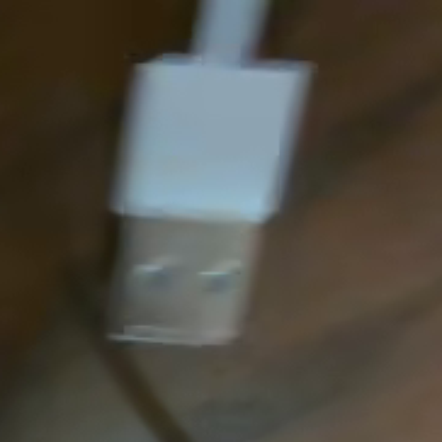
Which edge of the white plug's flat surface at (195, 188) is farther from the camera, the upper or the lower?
Lower.
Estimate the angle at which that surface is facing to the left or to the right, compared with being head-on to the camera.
Right by 8 degrees.
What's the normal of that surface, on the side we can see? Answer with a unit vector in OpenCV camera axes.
x=0.15, y=0.26, z=-0.95
